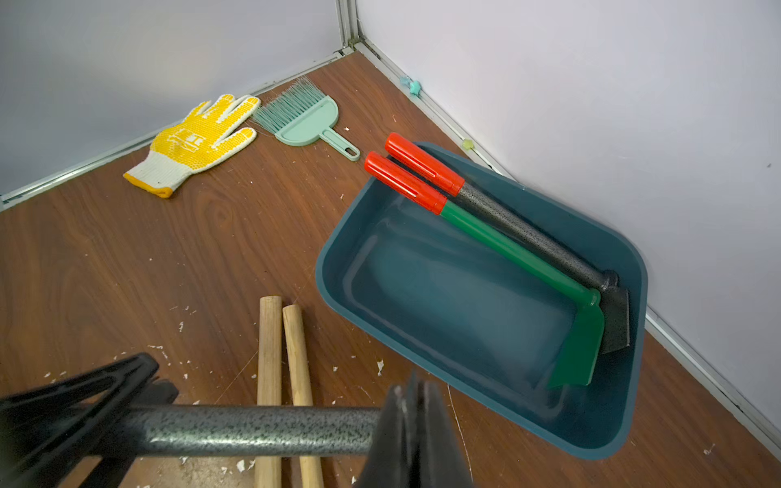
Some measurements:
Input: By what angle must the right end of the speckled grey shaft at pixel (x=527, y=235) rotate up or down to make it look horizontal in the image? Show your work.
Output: Ends: right (x=609, y=291); left (x=459, y=189)
Result: turn it 34 degrees up
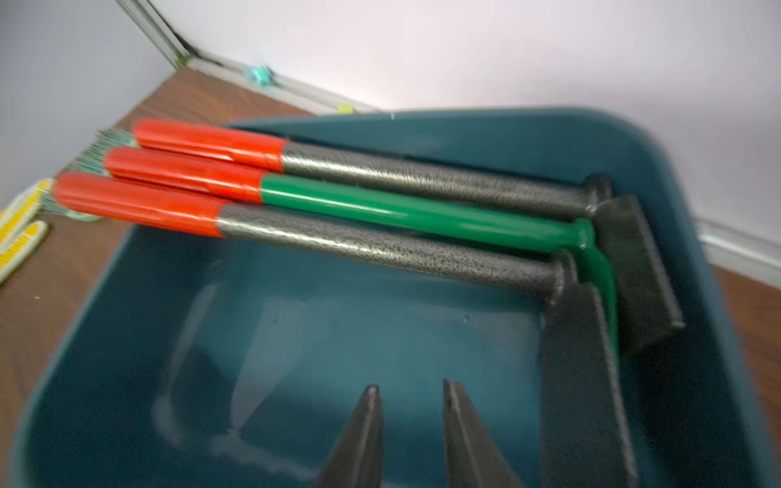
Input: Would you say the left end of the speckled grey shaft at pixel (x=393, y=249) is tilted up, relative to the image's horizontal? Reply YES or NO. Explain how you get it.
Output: Ends: left (x=218, y=213); right (x=562, y=283)
Result: YES
